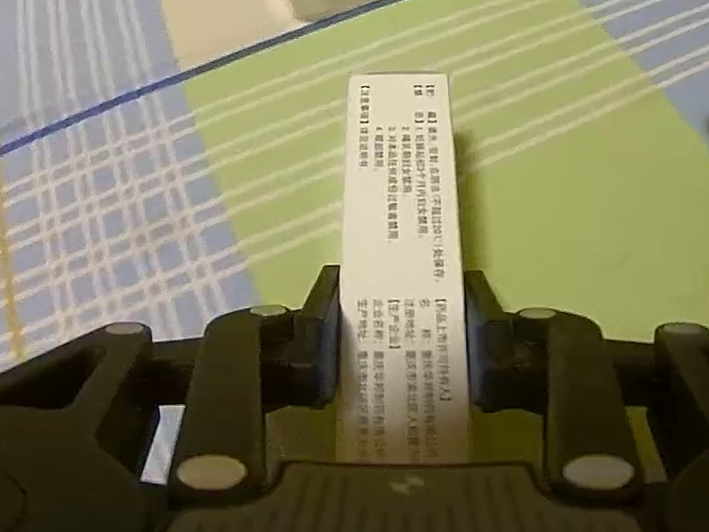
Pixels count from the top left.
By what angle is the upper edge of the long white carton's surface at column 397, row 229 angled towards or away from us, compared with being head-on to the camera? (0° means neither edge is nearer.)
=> Away by 27 deg.
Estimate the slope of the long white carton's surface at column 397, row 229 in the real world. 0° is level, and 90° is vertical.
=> 2 deg.
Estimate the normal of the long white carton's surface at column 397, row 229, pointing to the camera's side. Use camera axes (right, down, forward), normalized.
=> (-0.04, -0.41, -0.91)
